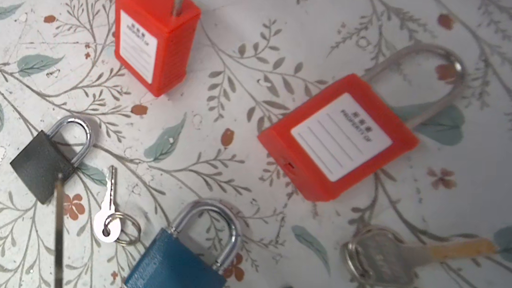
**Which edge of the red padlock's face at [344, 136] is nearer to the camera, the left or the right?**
Left.

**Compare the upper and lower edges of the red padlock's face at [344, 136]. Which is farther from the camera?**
Upper.

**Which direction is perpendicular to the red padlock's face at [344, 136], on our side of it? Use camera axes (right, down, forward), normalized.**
(0.30, -0.13, -0.95)

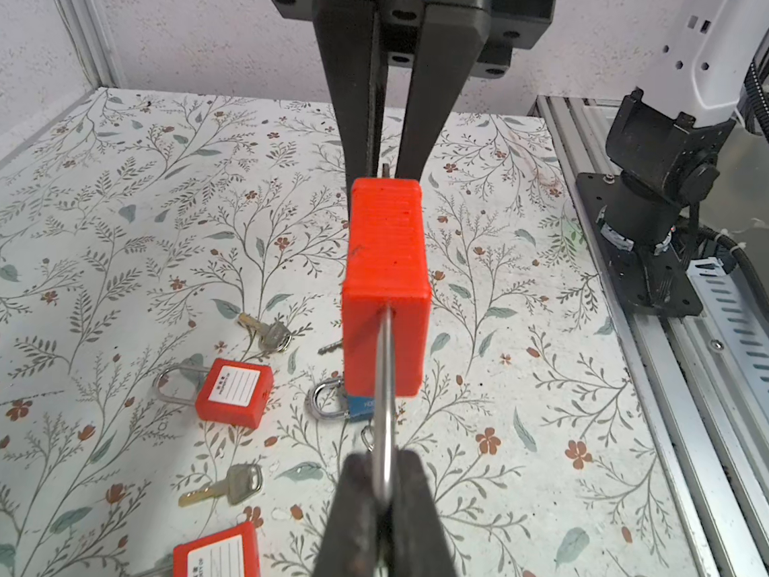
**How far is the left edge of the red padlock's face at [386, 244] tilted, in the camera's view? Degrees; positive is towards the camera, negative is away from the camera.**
1

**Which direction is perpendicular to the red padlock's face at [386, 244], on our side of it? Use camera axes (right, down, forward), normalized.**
(0.01, -0.66, -0.75)

